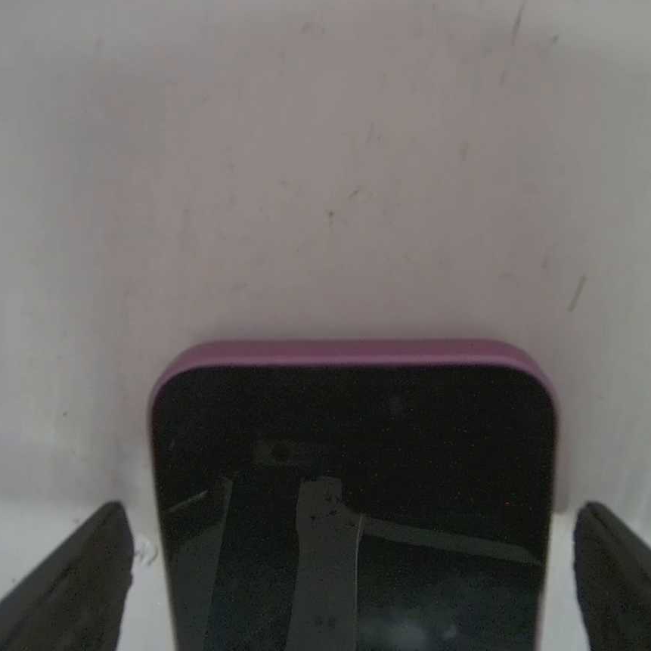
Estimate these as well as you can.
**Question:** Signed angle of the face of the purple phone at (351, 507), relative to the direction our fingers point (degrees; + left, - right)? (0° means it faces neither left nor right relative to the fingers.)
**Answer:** 1

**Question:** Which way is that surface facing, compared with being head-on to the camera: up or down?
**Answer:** down

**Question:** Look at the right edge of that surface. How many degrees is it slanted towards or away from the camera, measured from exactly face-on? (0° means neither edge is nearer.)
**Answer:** 0 degrees

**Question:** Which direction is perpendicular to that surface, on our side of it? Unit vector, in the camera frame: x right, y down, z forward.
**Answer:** [-0.04, 0.38, -0.92]

